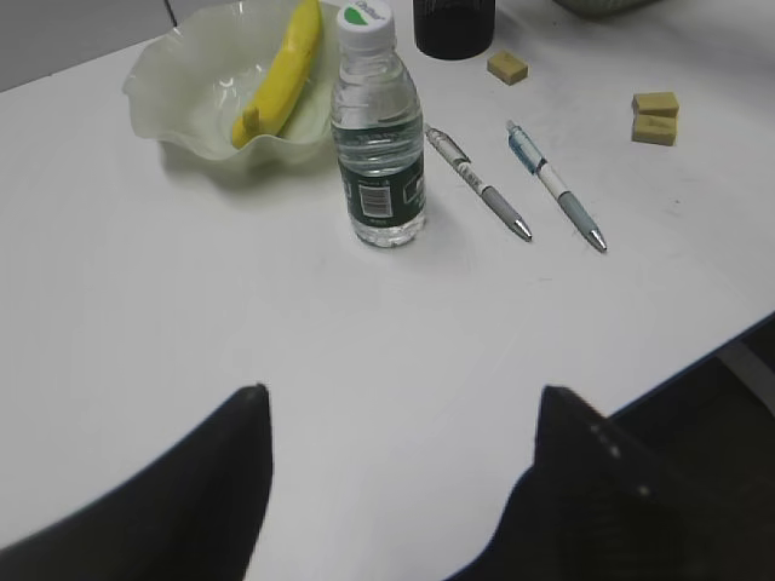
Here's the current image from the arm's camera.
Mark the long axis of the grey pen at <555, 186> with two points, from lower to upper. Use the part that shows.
<606, 250> and <505, 123>
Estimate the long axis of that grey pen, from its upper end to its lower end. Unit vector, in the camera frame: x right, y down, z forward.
(0.37, 0.76, -0.53)
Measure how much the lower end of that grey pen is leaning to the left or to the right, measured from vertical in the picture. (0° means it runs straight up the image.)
38° to the right.
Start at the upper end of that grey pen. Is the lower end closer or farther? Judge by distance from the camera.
Closer.
